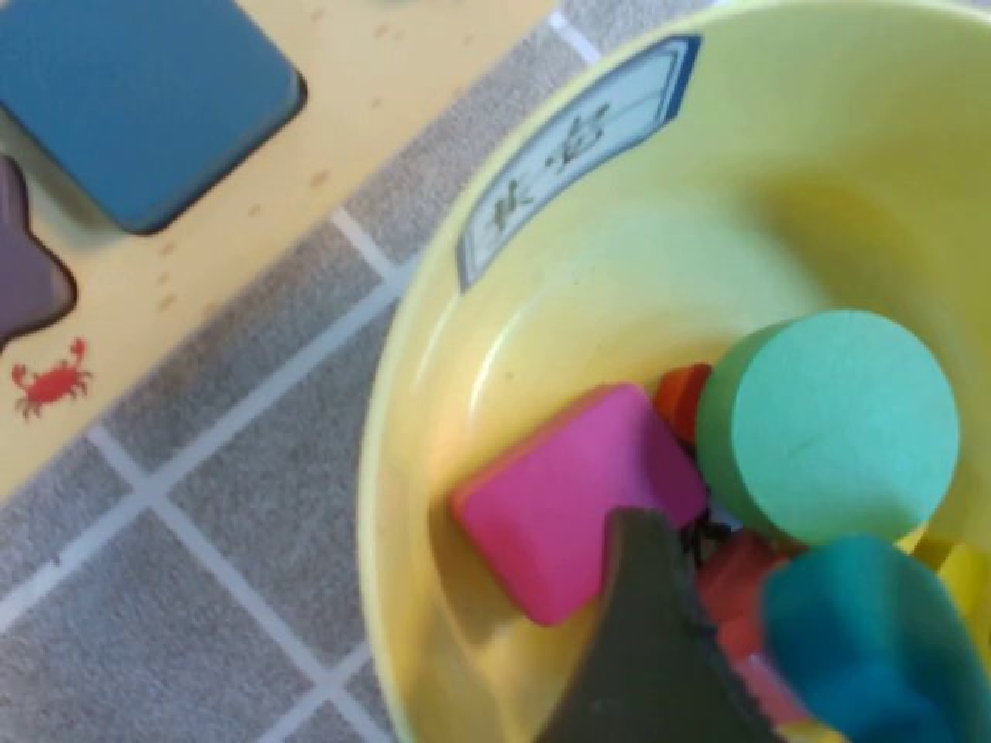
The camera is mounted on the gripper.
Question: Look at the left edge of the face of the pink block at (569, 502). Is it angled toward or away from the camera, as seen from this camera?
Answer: toward the camera

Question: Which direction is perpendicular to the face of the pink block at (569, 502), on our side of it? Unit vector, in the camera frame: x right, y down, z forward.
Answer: (0.17, -0.13, -0.98)

